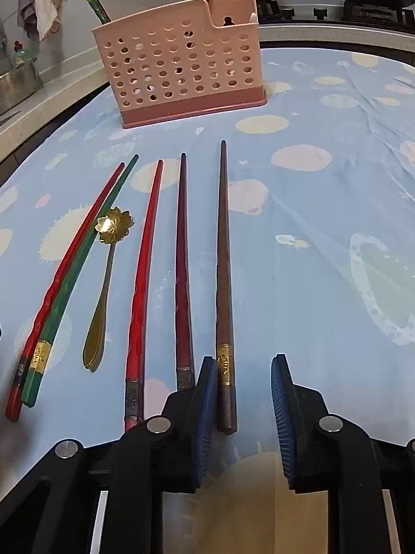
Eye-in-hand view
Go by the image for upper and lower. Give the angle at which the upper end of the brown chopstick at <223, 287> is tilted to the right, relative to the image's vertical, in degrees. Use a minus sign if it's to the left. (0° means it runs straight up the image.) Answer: -1
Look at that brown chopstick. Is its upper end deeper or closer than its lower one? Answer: deeper
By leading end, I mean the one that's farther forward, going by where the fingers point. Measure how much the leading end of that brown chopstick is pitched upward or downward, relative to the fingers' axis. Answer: up by 39 deg
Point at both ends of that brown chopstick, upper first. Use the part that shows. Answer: <223, 140> and <227, 434>
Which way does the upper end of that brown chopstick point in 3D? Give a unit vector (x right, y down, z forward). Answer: [0.02, -0.77, 0.63]
